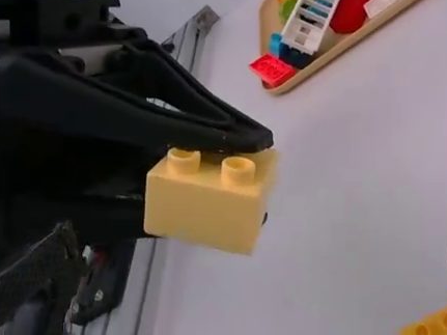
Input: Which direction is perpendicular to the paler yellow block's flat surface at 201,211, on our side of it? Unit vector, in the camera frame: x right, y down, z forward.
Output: x=-0.18, y=0.40, z=-0.90
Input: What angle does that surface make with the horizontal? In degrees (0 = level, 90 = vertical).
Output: 68 degrees.
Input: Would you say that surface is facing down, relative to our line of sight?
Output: Yep.
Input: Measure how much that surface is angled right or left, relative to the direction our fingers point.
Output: Left by 5 degrees.
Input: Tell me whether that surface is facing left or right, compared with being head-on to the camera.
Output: Left.
